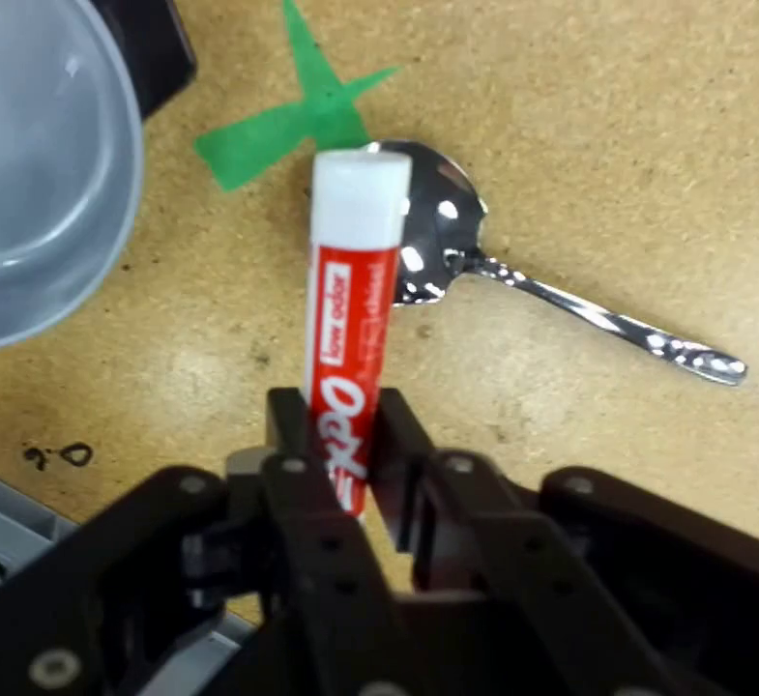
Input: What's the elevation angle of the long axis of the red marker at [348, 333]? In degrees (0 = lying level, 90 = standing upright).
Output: 2°
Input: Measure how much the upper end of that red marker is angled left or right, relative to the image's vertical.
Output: right by 4°
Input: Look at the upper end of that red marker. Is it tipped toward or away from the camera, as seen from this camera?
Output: toward
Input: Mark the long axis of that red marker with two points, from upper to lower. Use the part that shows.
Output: [361, 151] and [335, 512]
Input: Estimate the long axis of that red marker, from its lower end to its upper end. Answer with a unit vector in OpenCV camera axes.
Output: (0.08, -0.90, -0.44)
